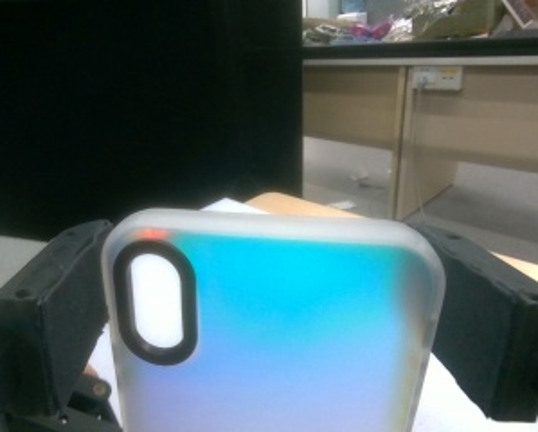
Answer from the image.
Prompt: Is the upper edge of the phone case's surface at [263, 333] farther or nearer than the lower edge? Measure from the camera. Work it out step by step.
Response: Normal (right, down, forward): (0.08, 0.30, -0.95)
Result: Nearer

